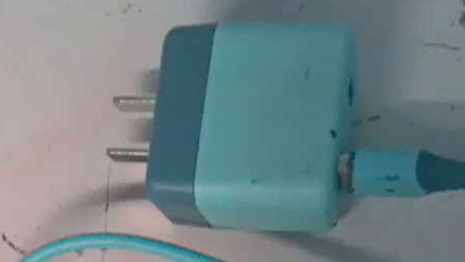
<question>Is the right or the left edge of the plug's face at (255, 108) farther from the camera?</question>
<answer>the left edge</answer>
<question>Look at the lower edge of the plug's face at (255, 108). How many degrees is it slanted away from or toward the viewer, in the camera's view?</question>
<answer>23° toward the viewer</answer>
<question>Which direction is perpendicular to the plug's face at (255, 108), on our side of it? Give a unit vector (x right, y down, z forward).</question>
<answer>[-0.20, -0.37, -0.91]</answer>
